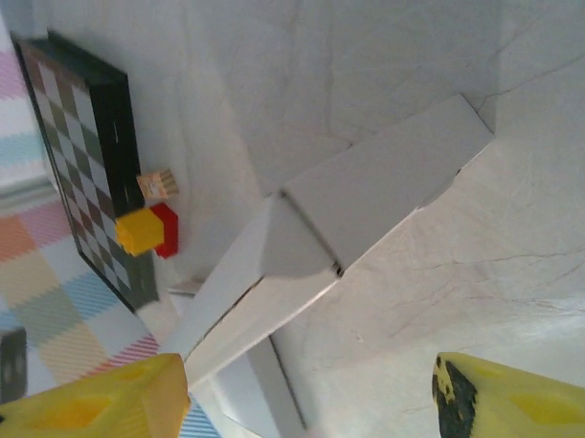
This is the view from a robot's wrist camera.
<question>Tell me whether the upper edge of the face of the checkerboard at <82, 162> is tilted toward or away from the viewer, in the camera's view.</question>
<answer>toward</answer>
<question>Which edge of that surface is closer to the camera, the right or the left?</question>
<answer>right</answer>
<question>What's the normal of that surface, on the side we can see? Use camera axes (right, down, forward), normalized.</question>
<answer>[-0.66, 0.38, -0.65]</answer>
